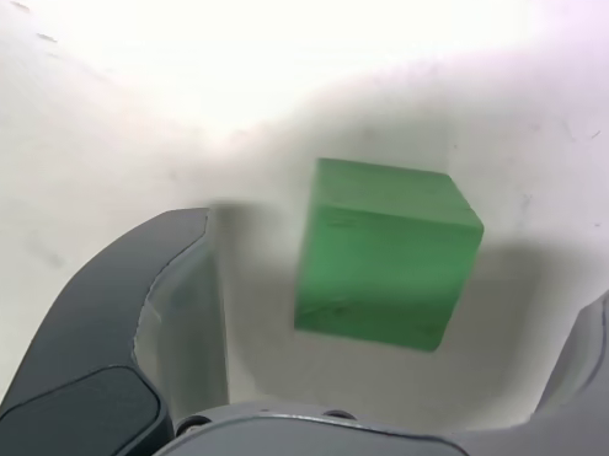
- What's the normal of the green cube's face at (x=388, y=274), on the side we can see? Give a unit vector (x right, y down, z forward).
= [0.07, 0.31, -0.95]
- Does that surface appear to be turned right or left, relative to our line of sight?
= Right.
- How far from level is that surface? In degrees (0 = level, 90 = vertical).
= 9 deg.
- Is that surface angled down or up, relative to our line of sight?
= Down.
